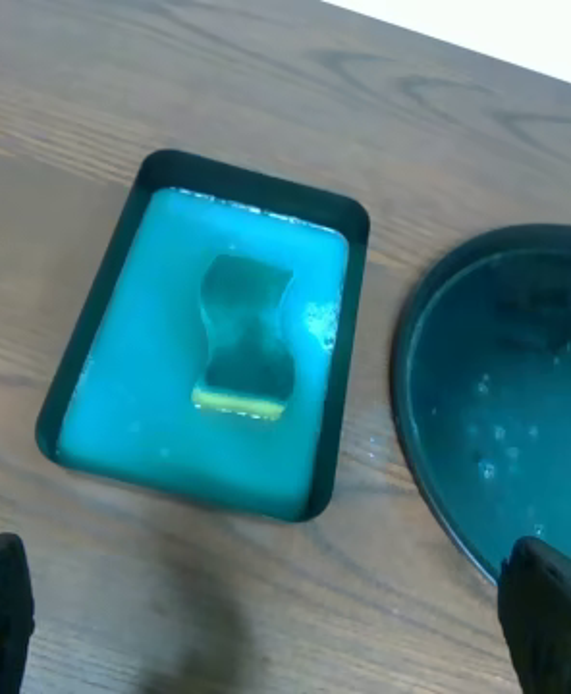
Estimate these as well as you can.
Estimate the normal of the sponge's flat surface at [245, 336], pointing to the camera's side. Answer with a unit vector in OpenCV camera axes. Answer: x=0.17, y=-0.47, z=-0.86
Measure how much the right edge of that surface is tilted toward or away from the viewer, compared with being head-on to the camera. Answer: 8° away
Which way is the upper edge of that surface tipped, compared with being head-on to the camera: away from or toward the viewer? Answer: Away
